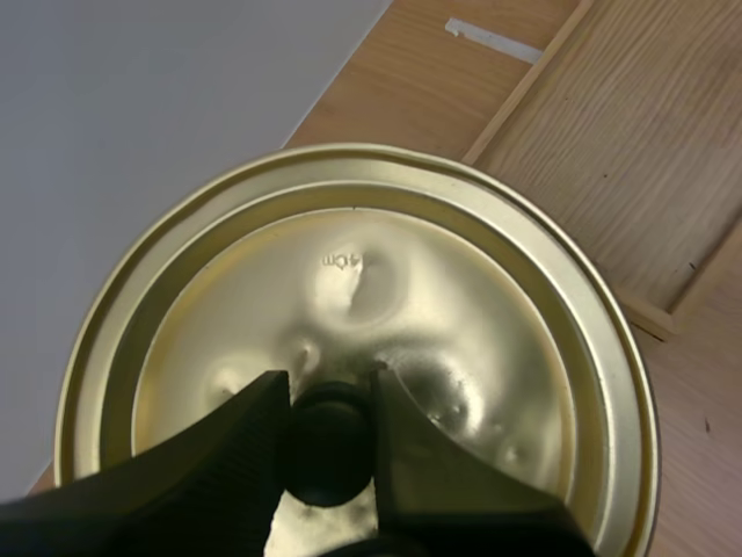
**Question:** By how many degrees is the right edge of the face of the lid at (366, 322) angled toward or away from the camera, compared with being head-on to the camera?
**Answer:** 7° toward

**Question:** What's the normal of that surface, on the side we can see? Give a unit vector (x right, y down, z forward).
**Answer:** x=-0.12, y=-0.06, z=-0.99

